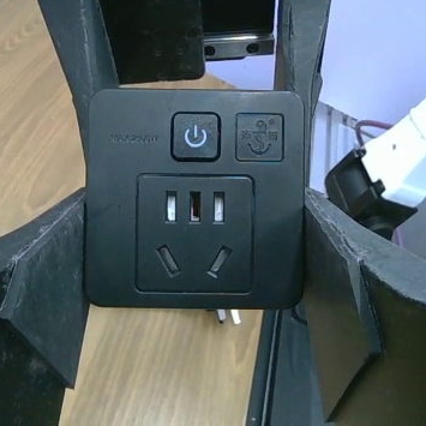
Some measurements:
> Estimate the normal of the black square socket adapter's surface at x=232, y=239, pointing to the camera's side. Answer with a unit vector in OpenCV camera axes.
(0.01, 0.09, -1.00)
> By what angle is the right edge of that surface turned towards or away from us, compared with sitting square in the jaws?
away from us by 1°
